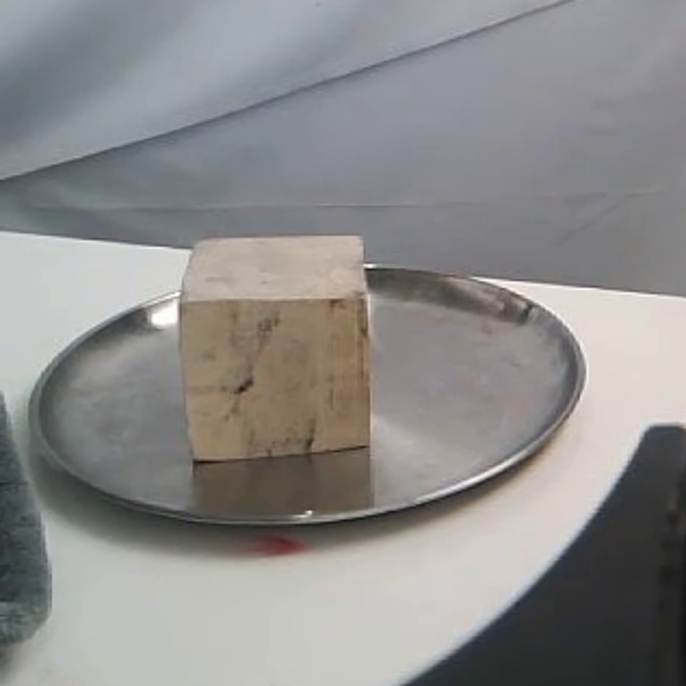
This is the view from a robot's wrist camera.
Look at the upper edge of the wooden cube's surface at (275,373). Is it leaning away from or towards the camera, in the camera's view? Towards the camera.
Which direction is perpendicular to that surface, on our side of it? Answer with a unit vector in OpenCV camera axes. [0.04, 0.41, -0.91]
